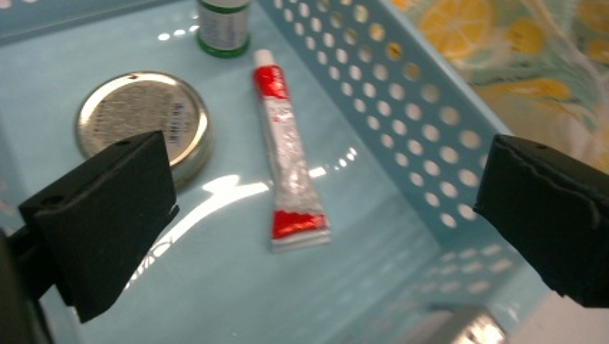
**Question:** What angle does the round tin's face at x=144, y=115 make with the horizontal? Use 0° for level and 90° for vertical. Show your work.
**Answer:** Normal (right, down, forward): [0.20, -0.37, -0.91]
Up: [0.17, -0.41, -0.90]
Result: 3°.

